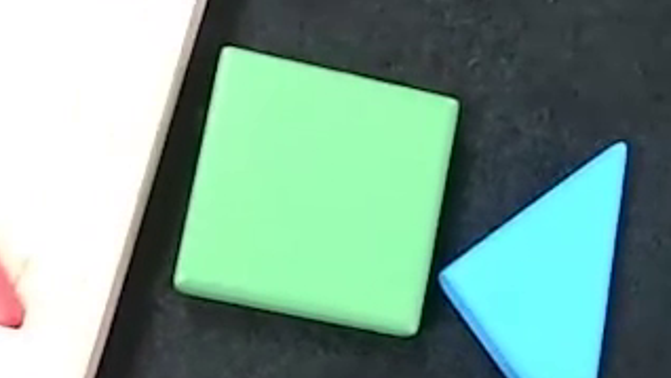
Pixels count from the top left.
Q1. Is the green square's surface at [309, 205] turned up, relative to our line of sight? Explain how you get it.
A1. Normal (right, down, forward): [0.08, -0.18, -0.98]
Result: yep

